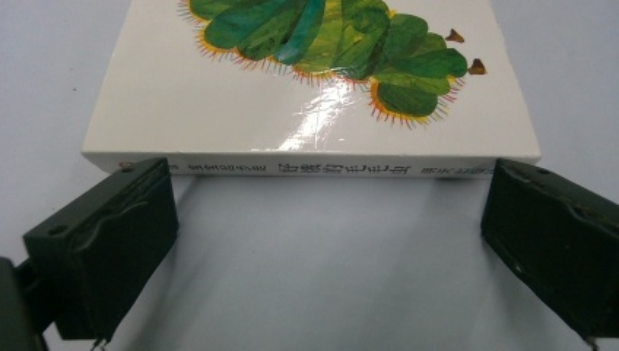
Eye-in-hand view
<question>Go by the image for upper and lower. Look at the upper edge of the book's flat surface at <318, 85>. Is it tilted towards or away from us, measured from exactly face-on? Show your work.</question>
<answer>Normal (right, down, forward): (0.02, -0.38, -0.92)
Result: Away</answer>
